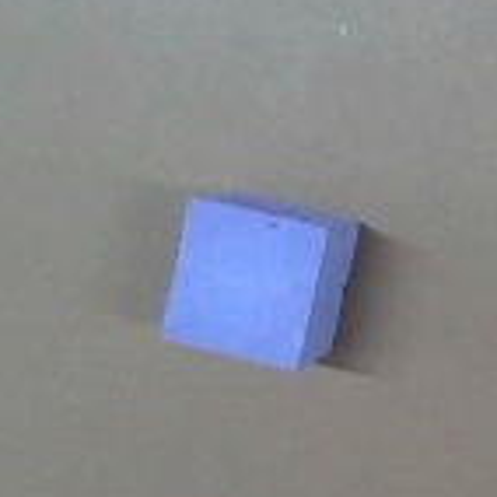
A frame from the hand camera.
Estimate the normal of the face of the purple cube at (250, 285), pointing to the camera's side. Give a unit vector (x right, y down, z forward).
[-0.29, 0.06, -0.95]
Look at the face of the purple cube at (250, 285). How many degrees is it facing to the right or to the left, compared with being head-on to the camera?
17 degrees left.
